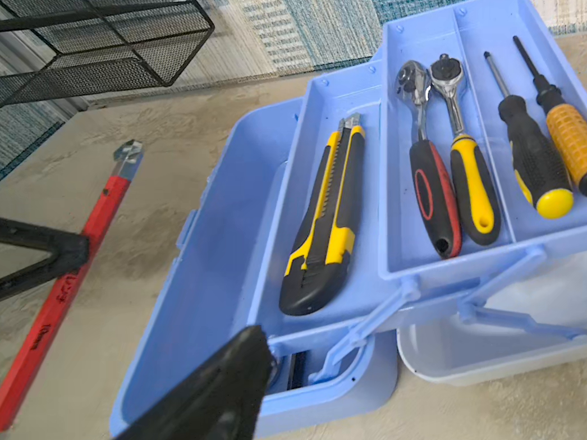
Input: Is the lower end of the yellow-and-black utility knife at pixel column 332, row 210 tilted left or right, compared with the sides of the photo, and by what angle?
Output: 13° left
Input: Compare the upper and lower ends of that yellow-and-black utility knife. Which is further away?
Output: The upper end
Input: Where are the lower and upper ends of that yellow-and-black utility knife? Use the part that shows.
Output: column 307, row 318 and column 354, row 113
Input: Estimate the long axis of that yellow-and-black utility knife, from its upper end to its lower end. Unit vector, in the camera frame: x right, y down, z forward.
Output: (-0.22, 0.79, -0.57)
